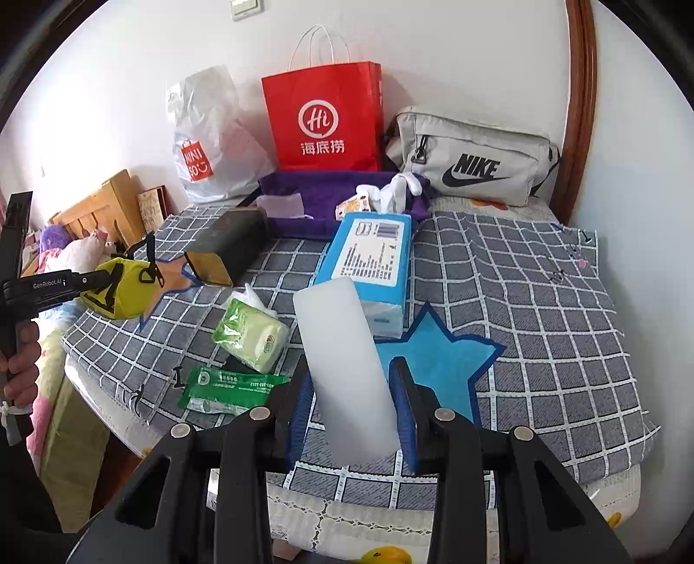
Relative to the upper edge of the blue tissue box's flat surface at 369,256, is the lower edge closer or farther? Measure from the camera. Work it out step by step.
Normal (right, down, forward): (-0.09, -0.71, -0.70)
Result: Closer.

